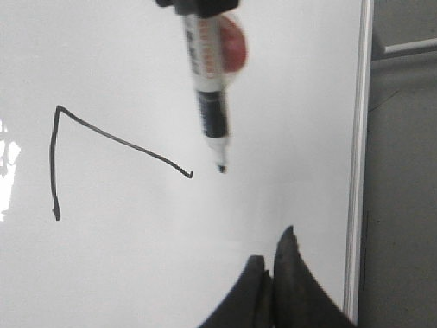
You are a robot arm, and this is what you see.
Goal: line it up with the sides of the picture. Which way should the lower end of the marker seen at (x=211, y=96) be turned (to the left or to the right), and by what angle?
turn it left by 7 degrees

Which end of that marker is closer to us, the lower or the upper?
upper

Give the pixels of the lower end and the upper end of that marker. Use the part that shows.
(x=221, y=173) and (x=200, y=12)

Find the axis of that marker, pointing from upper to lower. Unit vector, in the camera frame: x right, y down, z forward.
x=0.09, y=0.75, z=0.66

